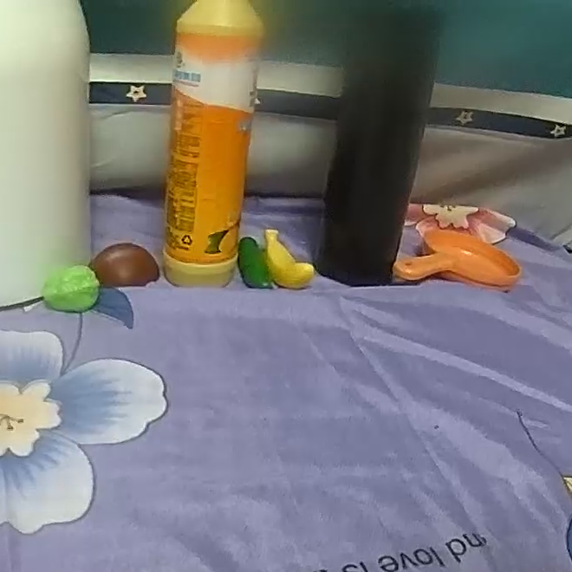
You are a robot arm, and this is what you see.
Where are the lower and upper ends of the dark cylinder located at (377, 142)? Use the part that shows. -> (351, 285) and (398, 3)
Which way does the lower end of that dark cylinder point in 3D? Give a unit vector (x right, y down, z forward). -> (-0.12, 0.89, 0.43)
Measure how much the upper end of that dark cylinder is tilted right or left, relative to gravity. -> 2 degrees left
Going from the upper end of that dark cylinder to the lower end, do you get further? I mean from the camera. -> yes
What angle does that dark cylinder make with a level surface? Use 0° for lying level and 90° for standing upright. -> 87 degrees
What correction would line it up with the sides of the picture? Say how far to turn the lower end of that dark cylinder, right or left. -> turn it 9 degrees right
